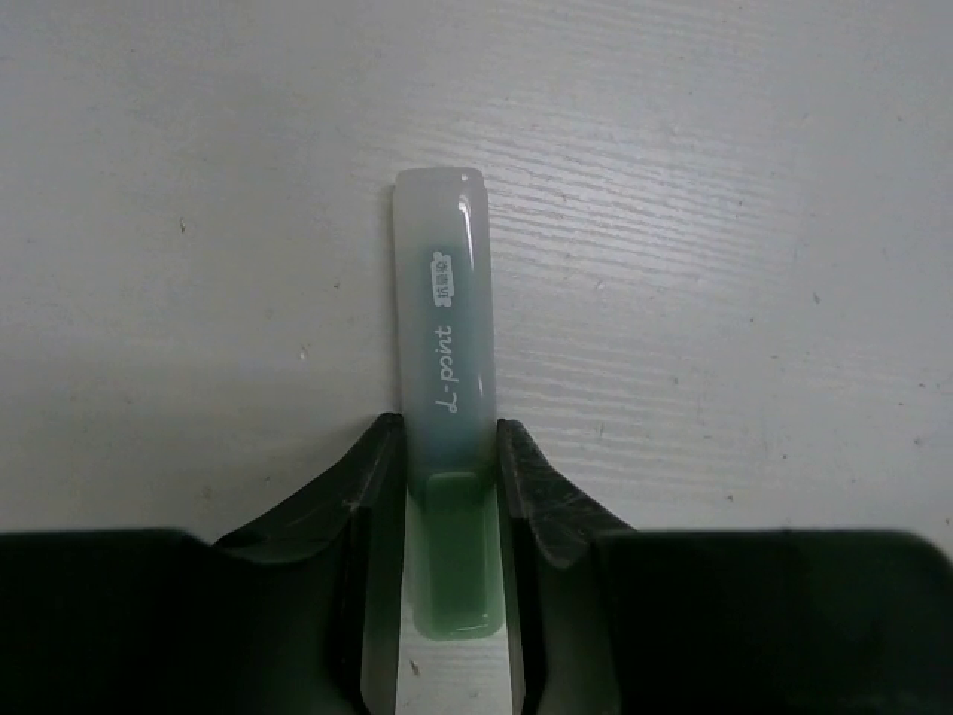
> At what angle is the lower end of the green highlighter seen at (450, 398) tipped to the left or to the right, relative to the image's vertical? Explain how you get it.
Ends: lower (460, 638); upper (441, 167)
Result: 2 degrees right.
